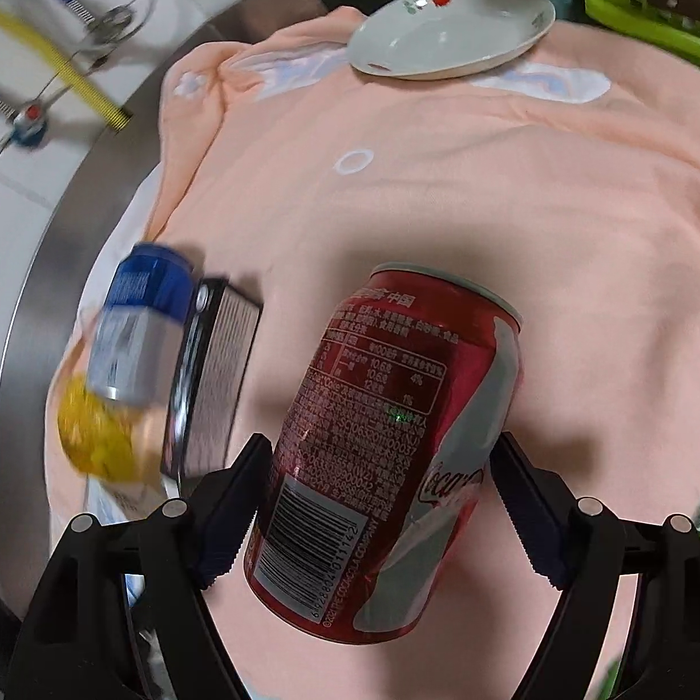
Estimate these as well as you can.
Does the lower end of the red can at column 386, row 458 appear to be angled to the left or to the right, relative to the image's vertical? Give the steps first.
Ends: lower column 314, row 635; upper column 450, row 275
Result: Left

